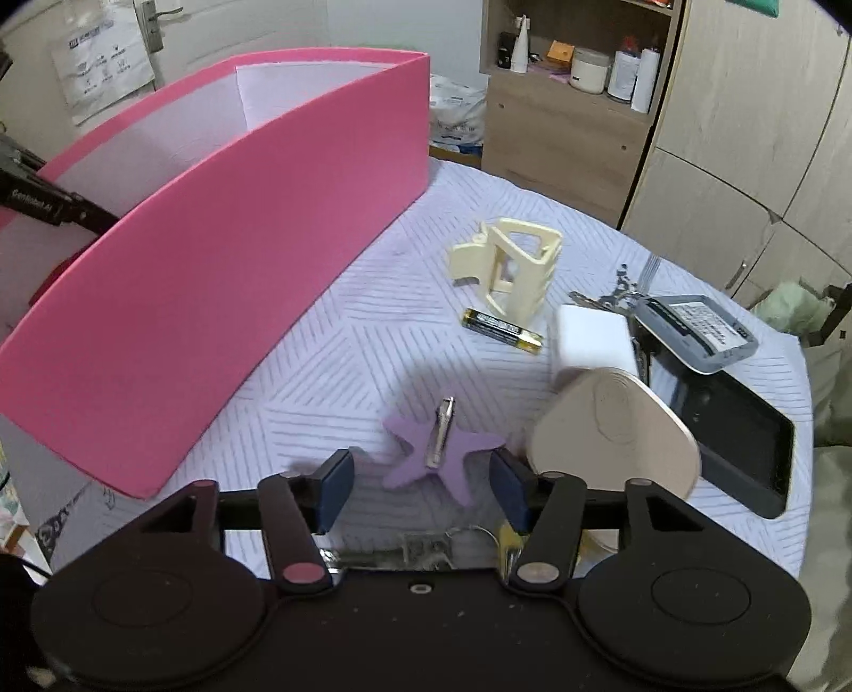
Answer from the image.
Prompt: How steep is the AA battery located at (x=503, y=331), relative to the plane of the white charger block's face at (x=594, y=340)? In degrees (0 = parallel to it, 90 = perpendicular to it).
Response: 3°

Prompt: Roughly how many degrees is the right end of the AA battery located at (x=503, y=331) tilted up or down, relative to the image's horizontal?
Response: 21° down

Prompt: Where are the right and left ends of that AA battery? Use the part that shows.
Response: (x=542, y=347) and (x=463, y=315)

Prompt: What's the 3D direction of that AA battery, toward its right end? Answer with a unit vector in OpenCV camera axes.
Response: (0.91, 0.36, -0.21)

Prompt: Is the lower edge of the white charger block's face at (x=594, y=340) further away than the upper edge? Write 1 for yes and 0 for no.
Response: 0

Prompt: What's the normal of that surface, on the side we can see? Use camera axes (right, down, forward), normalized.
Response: (-0.02, -0.57, -0.82)

